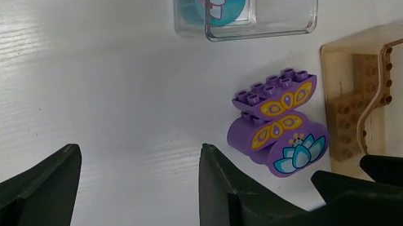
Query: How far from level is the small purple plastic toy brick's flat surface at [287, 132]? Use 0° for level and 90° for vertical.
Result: 0 deg
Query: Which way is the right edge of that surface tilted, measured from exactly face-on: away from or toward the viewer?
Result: away from the viewer
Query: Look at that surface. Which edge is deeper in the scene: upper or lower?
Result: the lower edge
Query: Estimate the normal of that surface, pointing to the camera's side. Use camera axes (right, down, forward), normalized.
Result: (0.41, 0.23, -0.88)
